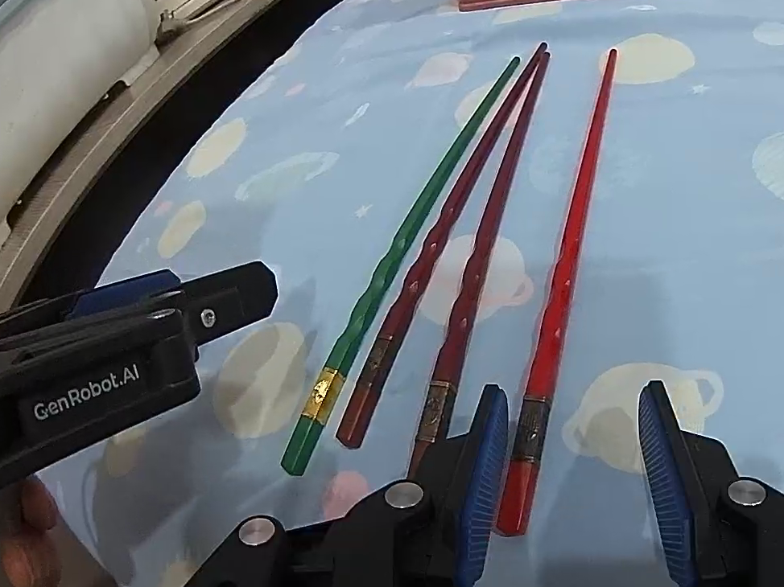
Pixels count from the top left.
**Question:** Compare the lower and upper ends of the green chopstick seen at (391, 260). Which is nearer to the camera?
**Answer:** the lower end

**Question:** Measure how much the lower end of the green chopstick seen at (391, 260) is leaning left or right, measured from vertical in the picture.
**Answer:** left by 29 degrees

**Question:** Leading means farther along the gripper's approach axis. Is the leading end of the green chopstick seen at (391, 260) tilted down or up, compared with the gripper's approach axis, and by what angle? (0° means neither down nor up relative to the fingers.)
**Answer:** up by 40 degrees

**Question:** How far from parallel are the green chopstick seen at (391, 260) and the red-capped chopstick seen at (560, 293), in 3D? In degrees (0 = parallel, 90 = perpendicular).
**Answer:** 5 degrees

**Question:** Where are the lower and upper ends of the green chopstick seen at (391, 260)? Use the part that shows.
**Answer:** (289, 474) and (518, 57)

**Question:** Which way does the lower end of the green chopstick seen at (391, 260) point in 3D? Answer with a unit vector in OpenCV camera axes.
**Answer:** [-0.43, 0.81, -0.40]

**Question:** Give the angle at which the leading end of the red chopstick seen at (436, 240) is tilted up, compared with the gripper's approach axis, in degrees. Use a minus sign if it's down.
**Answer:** 40

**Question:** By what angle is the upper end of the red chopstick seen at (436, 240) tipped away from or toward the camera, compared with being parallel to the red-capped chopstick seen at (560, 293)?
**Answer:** toward the camera by 3 degrees

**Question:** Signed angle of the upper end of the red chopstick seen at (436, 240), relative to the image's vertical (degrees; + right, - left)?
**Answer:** 27

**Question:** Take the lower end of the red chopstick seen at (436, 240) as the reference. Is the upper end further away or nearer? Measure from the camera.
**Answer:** further away

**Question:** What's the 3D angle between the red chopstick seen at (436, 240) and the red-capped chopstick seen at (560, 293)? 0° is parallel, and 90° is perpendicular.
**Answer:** 4 degrees

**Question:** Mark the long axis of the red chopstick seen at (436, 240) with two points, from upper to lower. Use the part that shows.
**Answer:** (545, 42) and (344, 446)

